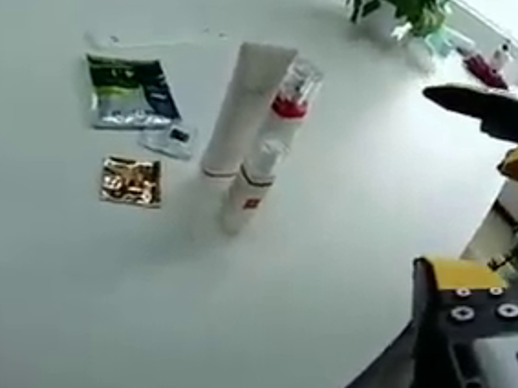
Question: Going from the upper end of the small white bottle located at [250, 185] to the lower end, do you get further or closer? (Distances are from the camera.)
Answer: Further

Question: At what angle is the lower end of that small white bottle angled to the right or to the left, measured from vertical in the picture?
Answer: 29 deg left

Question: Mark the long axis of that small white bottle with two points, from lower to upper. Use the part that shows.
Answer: [224, 230] and [275, 139]

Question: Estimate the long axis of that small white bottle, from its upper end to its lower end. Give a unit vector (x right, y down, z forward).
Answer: (-0.40, 0.69, 0.60)

